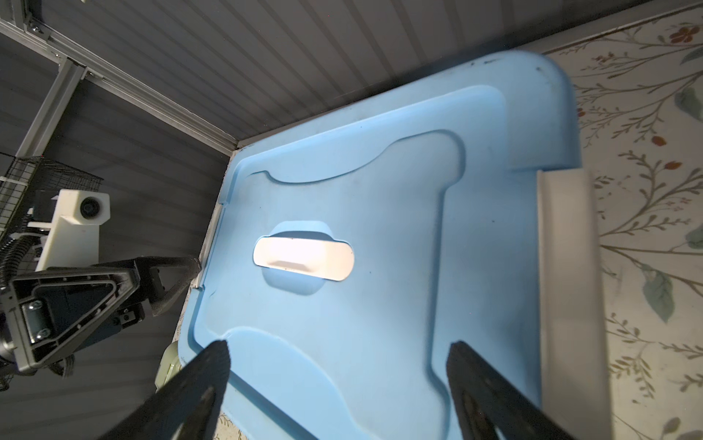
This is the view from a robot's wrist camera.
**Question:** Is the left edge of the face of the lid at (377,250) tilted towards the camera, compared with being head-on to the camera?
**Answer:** nope

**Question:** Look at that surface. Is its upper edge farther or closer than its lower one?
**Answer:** farther

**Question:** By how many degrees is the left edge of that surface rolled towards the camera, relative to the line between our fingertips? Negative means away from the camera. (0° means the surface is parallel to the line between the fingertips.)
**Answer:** -38

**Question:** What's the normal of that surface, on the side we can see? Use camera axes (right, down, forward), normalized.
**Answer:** x=-0.56, y=-0.29, z=-0.77

